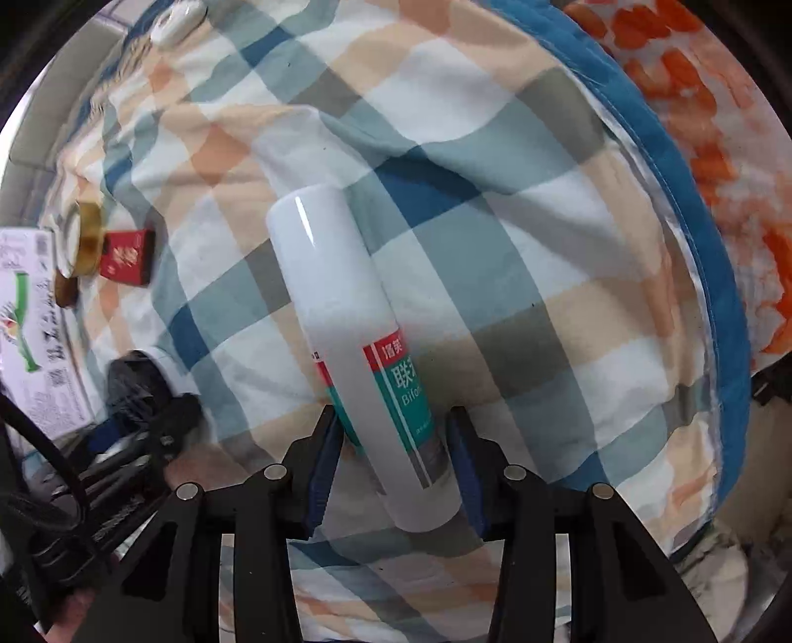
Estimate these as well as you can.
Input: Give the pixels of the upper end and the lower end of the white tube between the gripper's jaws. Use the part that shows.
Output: (300, 189) and (436, 527)
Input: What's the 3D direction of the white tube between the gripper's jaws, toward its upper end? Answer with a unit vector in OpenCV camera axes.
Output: x=-0.36, y=-0.93, z=-0.02
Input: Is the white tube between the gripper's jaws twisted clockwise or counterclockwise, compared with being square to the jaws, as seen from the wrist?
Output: Counterclockwise
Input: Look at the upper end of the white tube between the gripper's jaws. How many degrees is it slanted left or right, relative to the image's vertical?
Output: Left by 22 degrees
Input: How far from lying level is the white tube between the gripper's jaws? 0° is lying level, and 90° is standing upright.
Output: 0 degrees
